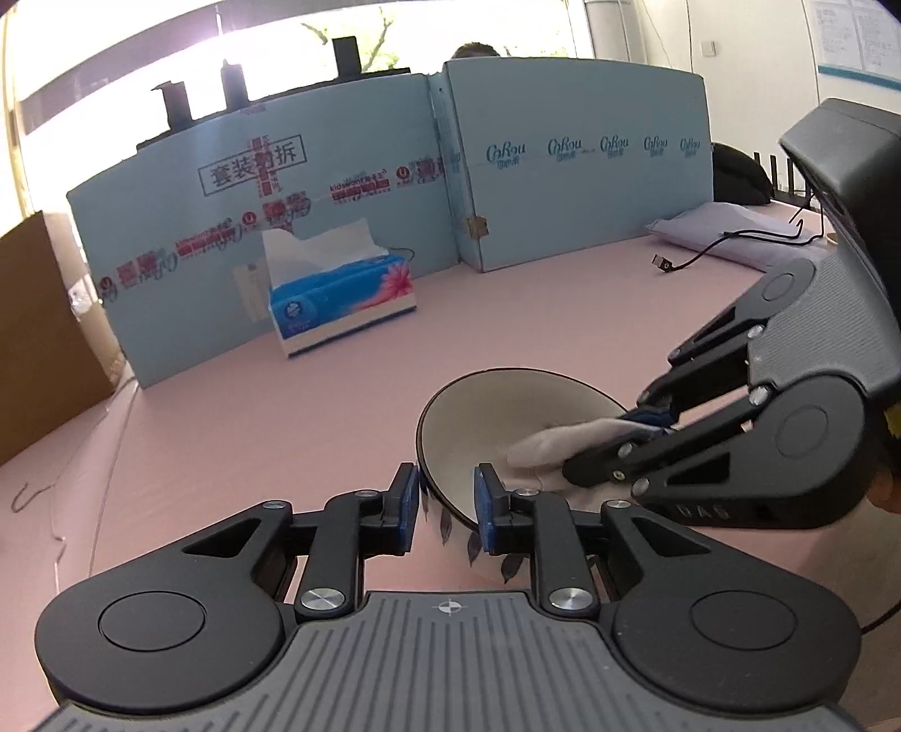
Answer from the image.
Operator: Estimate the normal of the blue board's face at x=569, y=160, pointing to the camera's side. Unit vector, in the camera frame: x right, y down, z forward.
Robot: (0.33, 0.42, -0.84)
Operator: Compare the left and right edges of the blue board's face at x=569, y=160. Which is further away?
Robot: right
